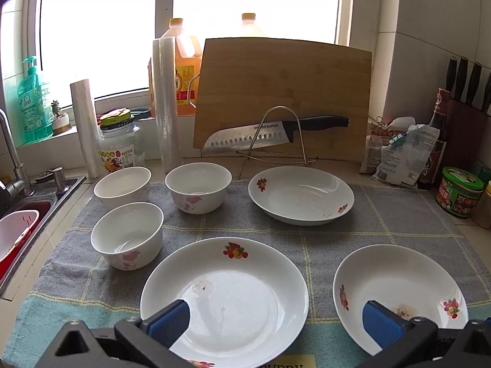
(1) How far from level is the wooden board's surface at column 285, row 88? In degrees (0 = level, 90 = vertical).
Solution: 69°
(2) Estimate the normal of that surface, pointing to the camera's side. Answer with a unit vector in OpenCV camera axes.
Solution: x=-0.14, y=0.13, z=-0.98
